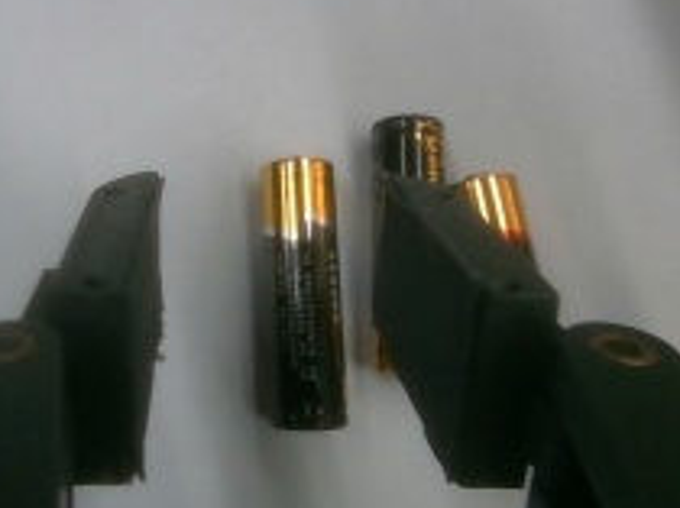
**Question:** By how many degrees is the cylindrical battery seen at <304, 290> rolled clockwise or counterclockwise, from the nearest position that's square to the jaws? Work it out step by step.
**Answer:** Ends: upper <296, 159>; lower <312, 429>
Axis, lower to upper (right, down, forward): [-0.06, -0.99, 0.09]
Fingers: [-0.18, -0.40, 0.90]
Result: counterclockwise by 2 degrees

